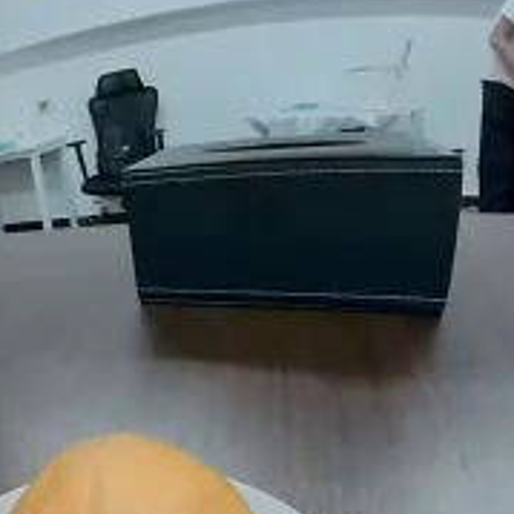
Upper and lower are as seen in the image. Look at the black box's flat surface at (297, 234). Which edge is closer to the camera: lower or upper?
the upper edge
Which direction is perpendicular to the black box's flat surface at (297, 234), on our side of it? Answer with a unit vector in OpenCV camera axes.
[-0.08, 0.35, -0.93]
